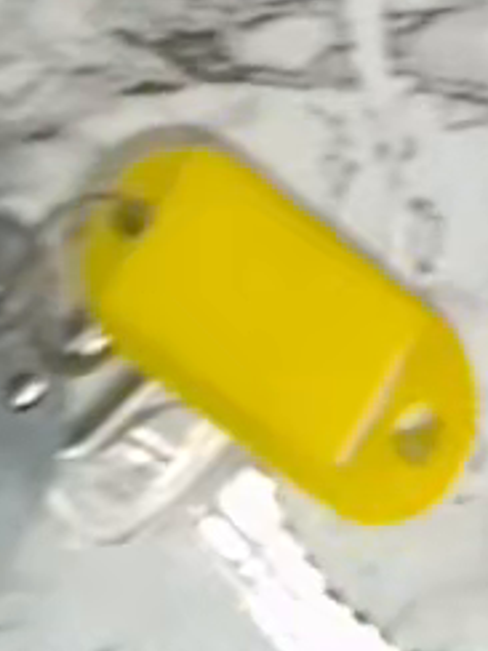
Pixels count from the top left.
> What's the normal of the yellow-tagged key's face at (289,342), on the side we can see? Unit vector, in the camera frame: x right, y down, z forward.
[0.35, 0.08, -0.94]
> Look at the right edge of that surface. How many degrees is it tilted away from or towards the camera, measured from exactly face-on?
22° away.
